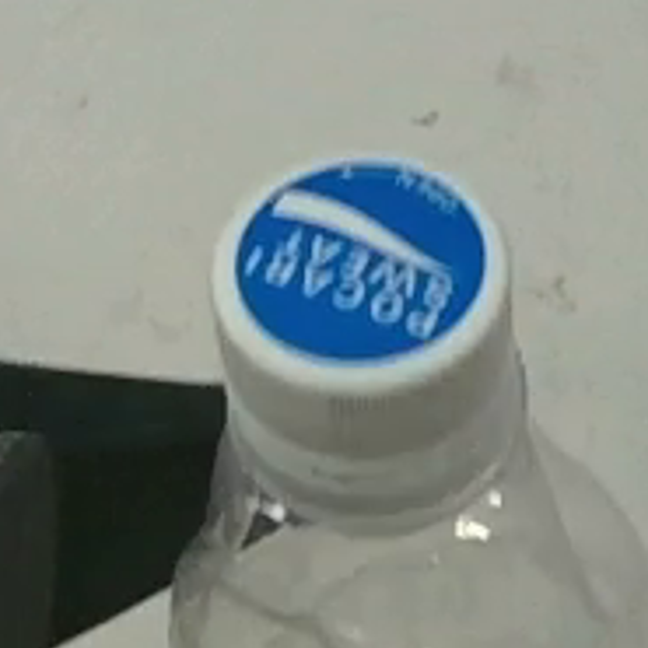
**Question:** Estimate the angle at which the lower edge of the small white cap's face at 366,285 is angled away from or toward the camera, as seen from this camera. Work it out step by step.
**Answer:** Normal (right, down, forward): (-0.10, -0.56, -0.83)
Result: 35° toward

